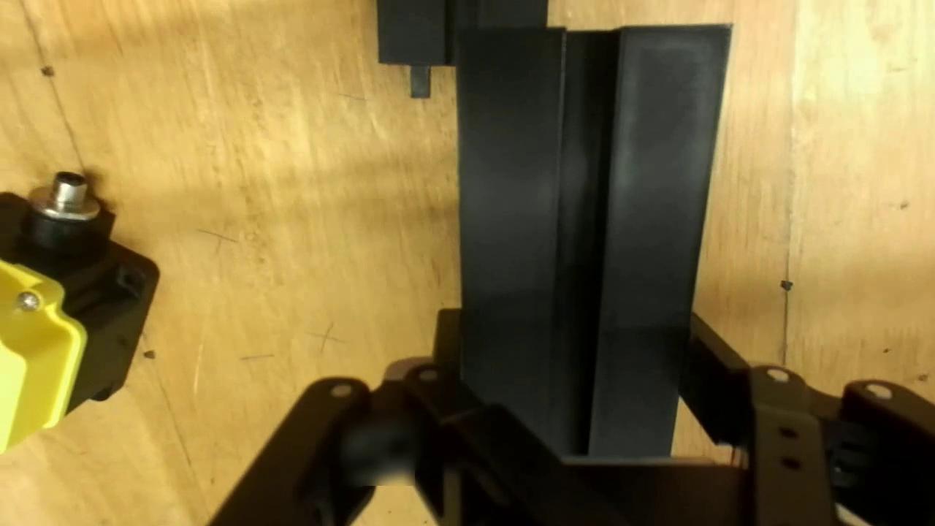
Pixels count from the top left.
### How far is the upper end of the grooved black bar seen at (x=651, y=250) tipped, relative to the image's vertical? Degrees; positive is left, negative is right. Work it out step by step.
Ends: upper (x=677, y=26); lower (x=626, y=463)
Result: -7

